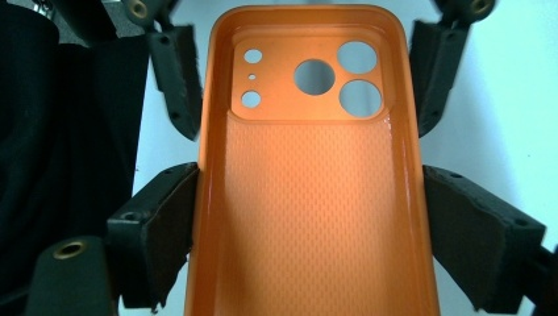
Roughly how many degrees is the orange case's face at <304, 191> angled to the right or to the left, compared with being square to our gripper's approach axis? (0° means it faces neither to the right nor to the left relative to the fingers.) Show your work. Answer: Normal (right, down, forward): [-0.04, -0.26, -0.97]
Fingers: [-0.01, -0.31, 0.95]
Result: left by 3 degrees
